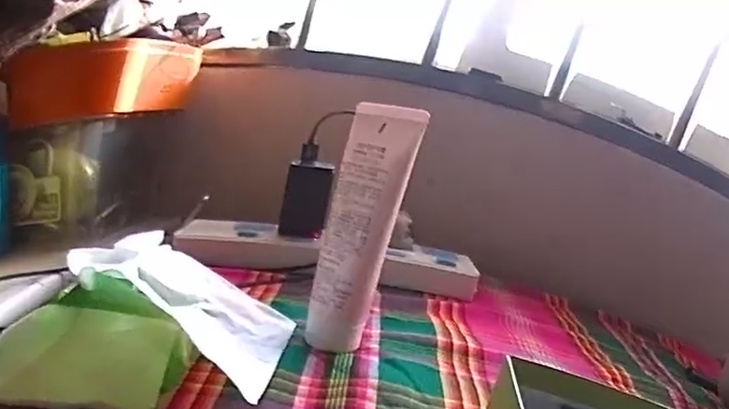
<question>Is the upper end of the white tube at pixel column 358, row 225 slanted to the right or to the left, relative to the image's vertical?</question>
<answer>to the right</answer>
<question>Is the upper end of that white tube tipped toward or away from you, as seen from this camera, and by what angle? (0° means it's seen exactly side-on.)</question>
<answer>toward me by 6 deg</answer>
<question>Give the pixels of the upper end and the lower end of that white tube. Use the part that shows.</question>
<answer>column 396, row 103 and column 327, row 351</answer>
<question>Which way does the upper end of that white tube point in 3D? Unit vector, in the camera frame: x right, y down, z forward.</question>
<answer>x=0.23, y=-0.97, z=-0.06</answer>
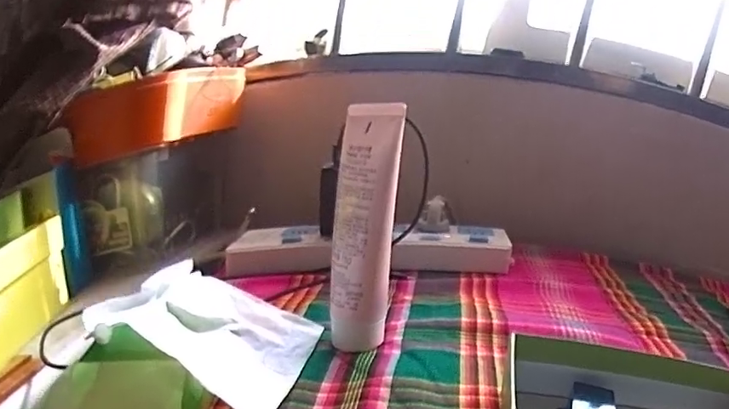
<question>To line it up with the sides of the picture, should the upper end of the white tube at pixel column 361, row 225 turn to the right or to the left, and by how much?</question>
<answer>turn it to the left by 4 deg</answer>
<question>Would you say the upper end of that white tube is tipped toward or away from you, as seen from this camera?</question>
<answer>toward me</answer>
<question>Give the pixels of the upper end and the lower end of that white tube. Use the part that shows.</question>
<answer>column 375, row 102 and column 356, row 351</answer>
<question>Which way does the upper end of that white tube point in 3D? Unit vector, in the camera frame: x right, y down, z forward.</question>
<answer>x=0.03, y=-0.99, z=-0.11</answer>
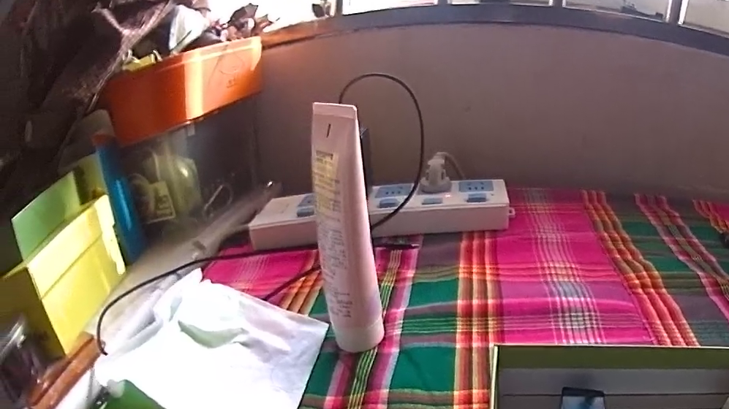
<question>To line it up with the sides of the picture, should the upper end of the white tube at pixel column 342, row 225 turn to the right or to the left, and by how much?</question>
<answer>turn it to the right by 8 deg</answer>
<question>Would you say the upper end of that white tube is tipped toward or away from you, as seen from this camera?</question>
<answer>toward me</answer>
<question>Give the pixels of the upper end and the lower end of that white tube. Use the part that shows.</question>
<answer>column 331, row 100 and column 365, row 350</answer>
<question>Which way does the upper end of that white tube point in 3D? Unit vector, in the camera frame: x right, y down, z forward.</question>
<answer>x=-0.13, y=-0.95, z=-0.29</answer>
